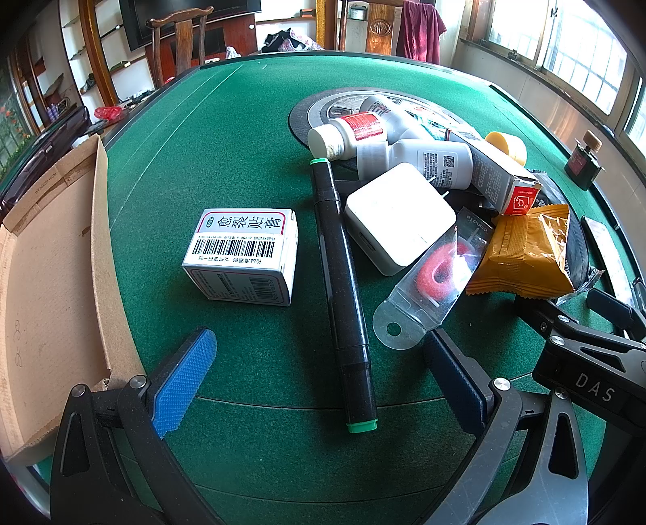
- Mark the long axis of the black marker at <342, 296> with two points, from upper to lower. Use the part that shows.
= <317, 160> and <364, 431>
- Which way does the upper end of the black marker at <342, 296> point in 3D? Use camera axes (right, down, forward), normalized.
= (-0.14, -0.90, 0.42)
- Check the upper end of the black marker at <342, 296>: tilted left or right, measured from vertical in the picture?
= left
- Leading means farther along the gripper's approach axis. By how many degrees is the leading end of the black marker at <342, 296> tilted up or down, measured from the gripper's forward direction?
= 50 deg up
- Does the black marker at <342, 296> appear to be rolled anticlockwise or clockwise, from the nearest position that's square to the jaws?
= anticlockwise
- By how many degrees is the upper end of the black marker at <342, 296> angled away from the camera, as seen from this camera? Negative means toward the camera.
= 23
